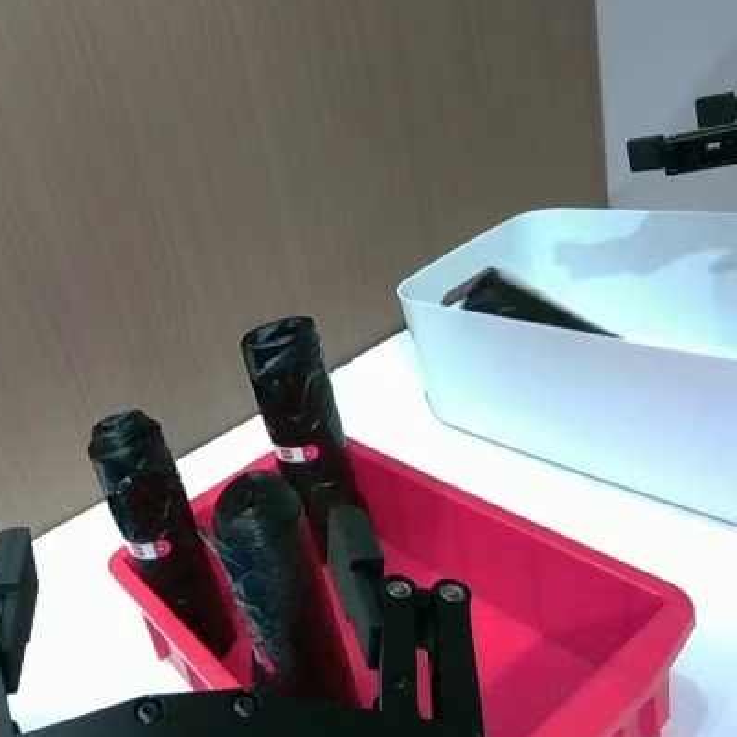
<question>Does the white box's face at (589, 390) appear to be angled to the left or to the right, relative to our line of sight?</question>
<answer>left</answer>
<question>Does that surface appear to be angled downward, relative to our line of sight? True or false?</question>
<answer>true</answer>
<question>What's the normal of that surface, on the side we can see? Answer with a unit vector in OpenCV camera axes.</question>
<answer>x=-0.66, y=0.54, z=-0.52</answer>
